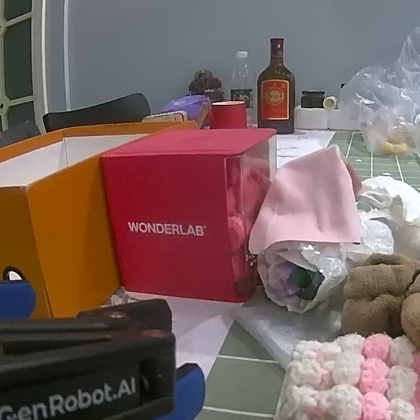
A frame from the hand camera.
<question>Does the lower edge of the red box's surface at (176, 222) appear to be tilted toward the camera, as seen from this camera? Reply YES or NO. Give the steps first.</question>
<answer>Normal (right, down, forward): (-0.40, 0.31, -0.86)
Result: NO</answer>
